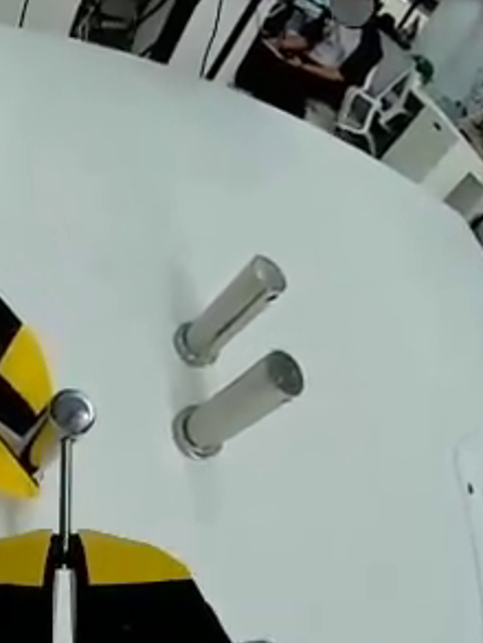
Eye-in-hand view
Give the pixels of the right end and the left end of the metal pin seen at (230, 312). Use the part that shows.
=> (277, 266) and (182, 357)
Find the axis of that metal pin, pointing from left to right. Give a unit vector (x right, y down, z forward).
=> (0.60, -0.52, -0.61)
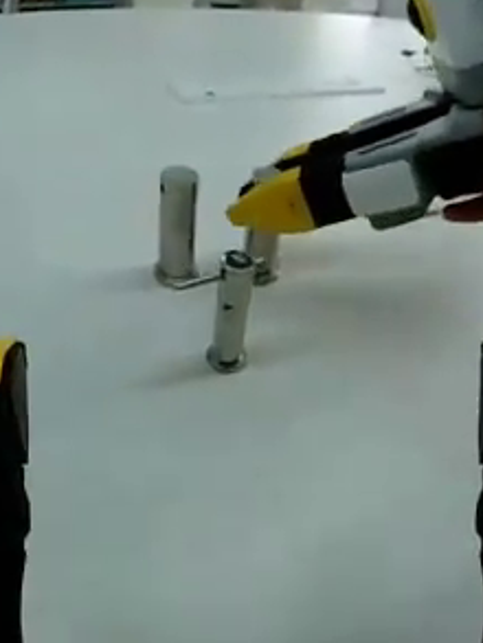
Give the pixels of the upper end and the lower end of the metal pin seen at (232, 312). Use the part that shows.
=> (240, 251) and (225, 372)
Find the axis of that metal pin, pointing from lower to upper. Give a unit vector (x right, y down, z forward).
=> (0.10, -0.68, -0.73)
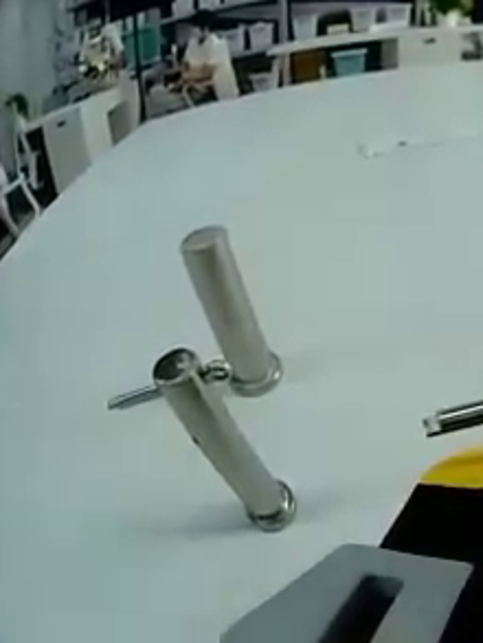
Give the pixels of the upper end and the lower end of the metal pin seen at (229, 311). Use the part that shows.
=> (198, 229) and (266, 390)
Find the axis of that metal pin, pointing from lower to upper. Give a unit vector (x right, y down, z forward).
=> (-0.35, -0.79, -0.50)
